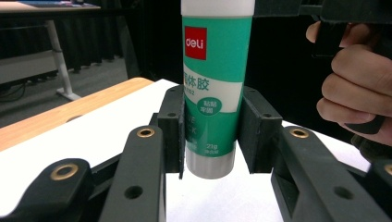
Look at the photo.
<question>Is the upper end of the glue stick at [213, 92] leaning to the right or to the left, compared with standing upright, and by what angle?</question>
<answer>4 degrees to the left</answer>
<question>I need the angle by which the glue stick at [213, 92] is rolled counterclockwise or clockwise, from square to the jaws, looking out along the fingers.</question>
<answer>1 degree clockwise</answer>
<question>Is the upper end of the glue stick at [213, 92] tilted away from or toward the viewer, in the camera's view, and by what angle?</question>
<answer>24 degrees toward the viewer</answer>
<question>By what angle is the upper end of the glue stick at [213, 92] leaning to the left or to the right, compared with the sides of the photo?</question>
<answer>4 degrees to the right</answer>
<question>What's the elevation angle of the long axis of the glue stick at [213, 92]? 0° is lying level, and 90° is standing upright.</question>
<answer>84 degrees</answer>
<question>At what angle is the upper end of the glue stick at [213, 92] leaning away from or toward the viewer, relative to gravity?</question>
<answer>5 degrees away from the viewer</answer>
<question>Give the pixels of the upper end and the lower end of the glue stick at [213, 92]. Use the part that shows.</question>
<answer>[218, 0] and [207, 177]</answer>
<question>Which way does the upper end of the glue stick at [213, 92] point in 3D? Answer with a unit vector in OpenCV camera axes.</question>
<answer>(0.02, -0.90, -0.43)</answer>
